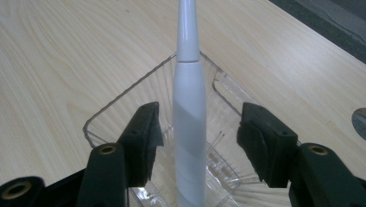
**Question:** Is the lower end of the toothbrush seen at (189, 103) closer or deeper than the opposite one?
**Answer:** deeper

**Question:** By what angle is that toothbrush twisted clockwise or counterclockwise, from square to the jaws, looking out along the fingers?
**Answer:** CCW by 3 deg

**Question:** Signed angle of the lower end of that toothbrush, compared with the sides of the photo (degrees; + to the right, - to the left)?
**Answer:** 2

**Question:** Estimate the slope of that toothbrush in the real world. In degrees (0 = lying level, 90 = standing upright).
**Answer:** 40 deg

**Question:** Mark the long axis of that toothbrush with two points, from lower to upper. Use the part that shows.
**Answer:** (193, 206) and (186, 0)

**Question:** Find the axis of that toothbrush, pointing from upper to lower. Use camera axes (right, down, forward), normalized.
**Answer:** x=0.04, y=0.96, z=0.28

